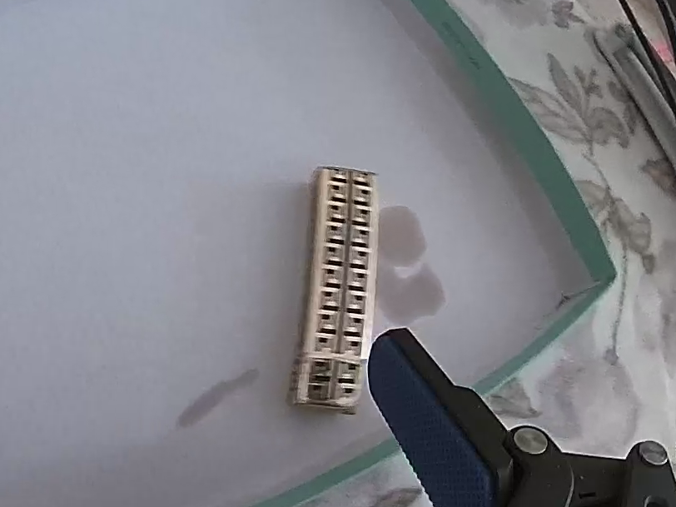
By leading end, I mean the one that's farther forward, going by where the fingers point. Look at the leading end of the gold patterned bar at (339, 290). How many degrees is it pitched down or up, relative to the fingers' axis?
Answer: 51° up
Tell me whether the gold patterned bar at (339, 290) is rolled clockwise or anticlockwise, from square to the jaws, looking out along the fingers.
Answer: clockwise
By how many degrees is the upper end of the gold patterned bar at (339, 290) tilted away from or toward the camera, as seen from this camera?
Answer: 15° away
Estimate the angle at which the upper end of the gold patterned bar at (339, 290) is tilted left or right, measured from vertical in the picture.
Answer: 5° right
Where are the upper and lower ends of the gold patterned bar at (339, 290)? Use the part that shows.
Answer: (347, 168) and (324, 410)
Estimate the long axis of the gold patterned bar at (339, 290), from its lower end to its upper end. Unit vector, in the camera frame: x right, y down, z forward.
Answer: (0.07, -0.95, 0.32)
